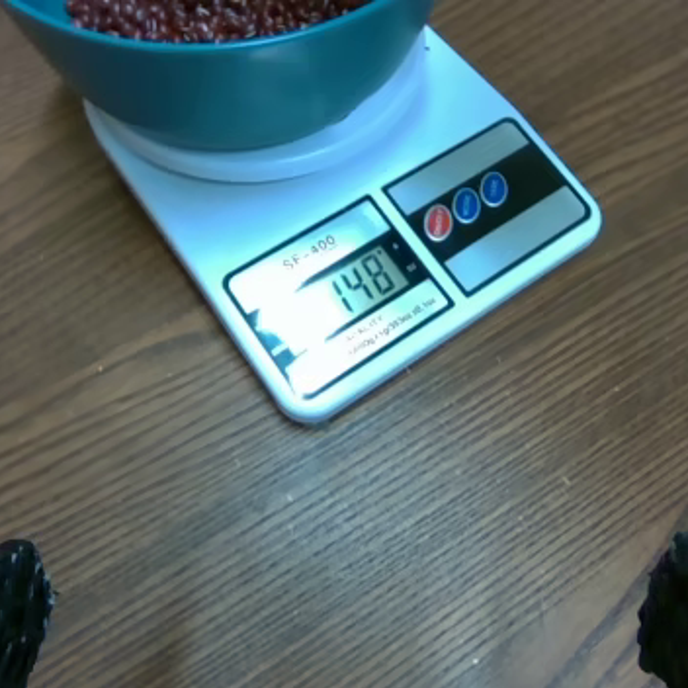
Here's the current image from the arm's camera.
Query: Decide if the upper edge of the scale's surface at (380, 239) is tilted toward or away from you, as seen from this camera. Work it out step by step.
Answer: Normal (right, down, forward): x=0.06, y=-0.33, z=-0.94
Result: Away
